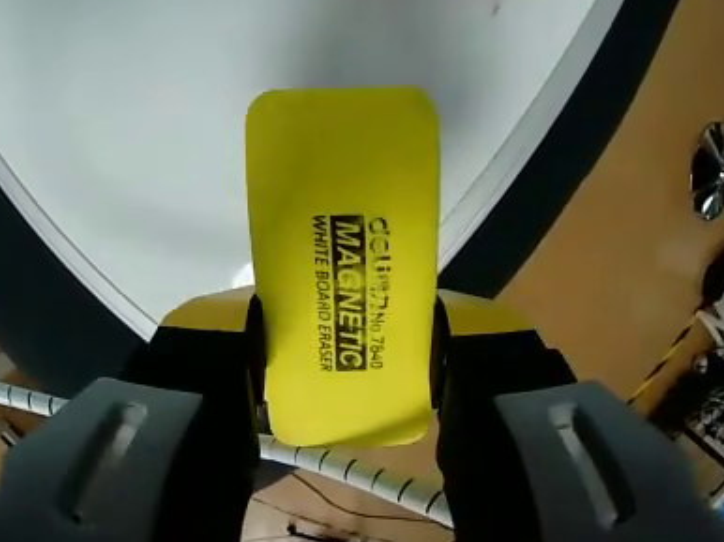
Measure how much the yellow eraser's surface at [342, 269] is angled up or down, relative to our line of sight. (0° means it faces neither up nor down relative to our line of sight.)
18 degrees down
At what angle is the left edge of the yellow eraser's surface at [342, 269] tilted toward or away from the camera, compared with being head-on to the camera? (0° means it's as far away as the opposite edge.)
0 degrees
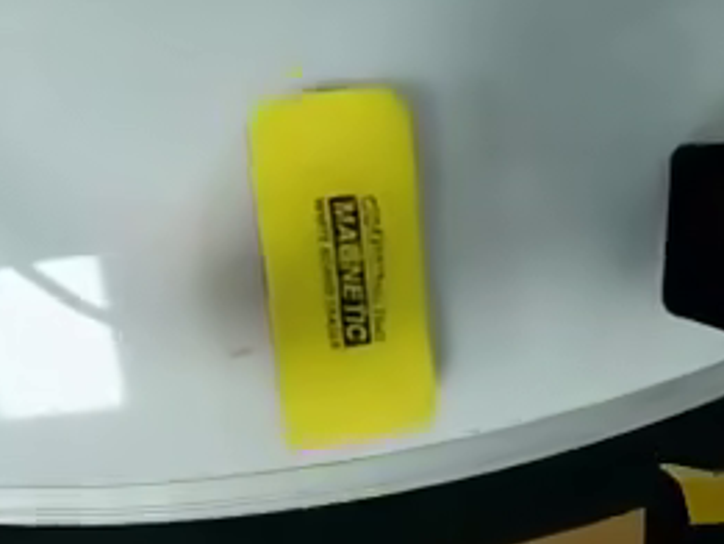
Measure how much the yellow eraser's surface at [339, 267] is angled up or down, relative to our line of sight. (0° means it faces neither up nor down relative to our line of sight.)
7 degrees down
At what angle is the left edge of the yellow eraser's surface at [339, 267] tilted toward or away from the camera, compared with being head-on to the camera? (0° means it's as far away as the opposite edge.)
6 degrees toward the camera
